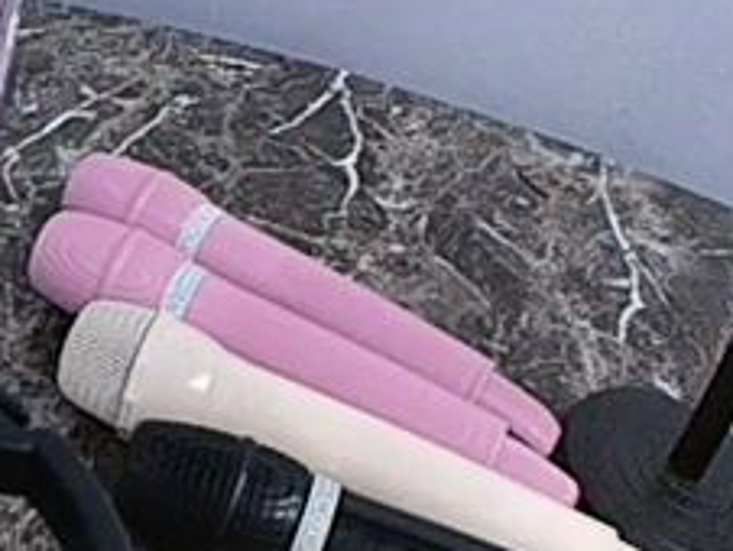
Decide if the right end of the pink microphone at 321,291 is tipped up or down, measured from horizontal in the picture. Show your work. Ends: right 560,432; left 75,167
Result: Down.
